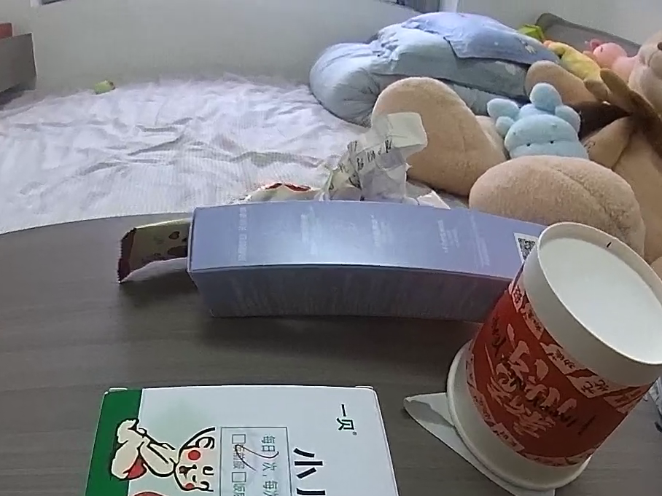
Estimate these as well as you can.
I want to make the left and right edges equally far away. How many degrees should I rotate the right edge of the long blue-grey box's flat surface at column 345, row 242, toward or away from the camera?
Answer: turn it toward the camera by 5 degrees
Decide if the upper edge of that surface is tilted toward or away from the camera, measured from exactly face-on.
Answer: away
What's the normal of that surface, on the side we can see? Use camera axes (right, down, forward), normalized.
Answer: [0.04, -0.57, -0.82]
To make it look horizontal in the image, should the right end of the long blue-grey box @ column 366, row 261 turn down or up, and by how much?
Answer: 0 degrees
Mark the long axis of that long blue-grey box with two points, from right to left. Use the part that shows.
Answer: column 543, row 274 and column 187, row 272
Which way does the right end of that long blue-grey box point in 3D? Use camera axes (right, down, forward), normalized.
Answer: [1.00, -0.05, 0.02]
